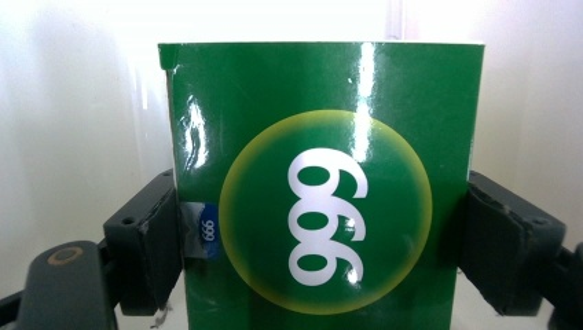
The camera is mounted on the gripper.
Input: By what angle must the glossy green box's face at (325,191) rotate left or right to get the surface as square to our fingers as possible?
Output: Turn it 1° left
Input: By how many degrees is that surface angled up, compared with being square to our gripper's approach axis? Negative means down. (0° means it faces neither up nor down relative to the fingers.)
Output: 7
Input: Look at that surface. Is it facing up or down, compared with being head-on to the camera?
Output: Down
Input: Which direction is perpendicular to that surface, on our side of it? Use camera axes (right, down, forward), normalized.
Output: x=0.02, y=0.19, z=-0.98
